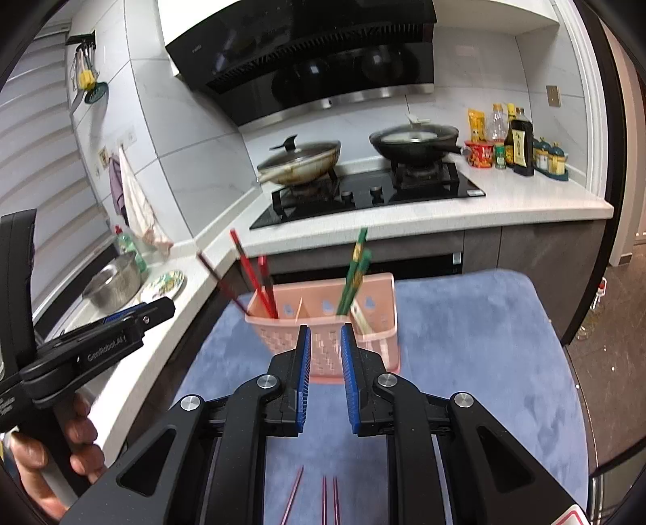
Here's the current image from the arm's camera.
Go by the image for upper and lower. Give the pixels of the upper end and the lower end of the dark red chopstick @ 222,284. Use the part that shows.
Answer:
197,252 and 248,315
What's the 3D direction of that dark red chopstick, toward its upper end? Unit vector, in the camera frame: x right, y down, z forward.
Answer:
x=-0.37, y=-0.74, z=-0.56
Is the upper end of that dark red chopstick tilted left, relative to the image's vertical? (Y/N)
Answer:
Y
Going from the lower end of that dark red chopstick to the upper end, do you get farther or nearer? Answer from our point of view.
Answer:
nearer
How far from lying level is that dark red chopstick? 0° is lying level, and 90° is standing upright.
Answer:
83 degrees
